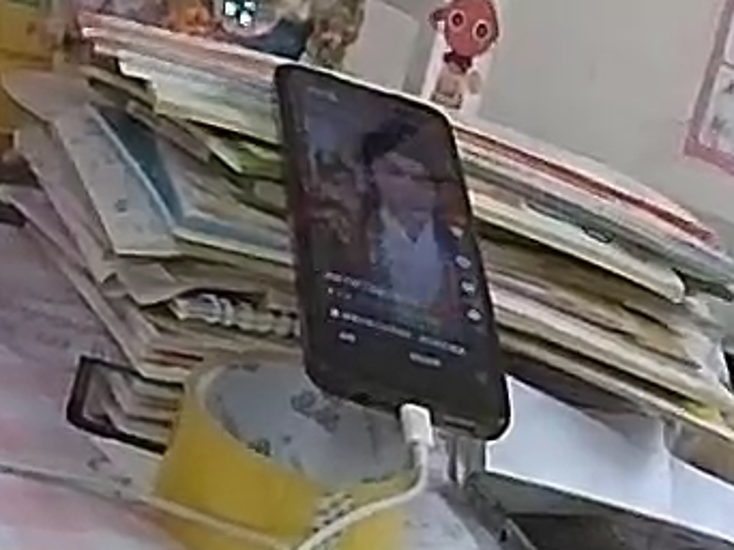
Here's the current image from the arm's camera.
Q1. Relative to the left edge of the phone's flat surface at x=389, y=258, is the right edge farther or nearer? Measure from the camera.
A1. farther

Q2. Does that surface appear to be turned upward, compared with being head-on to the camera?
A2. yes

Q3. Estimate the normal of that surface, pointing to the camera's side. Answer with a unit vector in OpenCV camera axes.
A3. x=0.39, y=-0.66, z=-0.64

